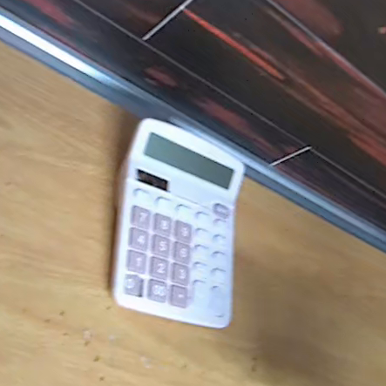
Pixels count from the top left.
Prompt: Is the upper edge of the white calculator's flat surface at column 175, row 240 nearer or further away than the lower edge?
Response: Further away.

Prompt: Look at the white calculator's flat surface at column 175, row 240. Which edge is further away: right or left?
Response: The right edge.

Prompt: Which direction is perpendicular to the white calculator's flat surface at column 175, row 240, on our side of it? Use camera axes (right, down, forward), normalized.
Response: [0.65, -0.24, -0.72]

